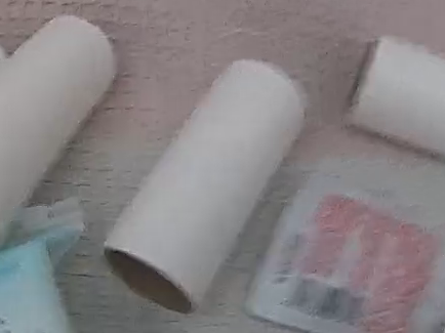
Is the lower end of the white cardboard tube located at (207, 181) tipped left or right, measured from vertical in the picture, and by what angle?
29° left.

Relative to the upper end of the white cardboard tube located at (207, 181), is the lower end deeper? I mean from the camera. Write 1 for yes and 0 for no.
0

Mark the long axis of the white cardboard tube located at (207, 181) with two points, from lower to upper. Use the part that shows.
(147, 299) and (274, 66)

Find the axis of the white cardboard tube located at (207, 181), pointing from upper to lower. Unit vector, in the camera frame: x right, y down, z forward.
[-0.43, 0.75, -0.51]

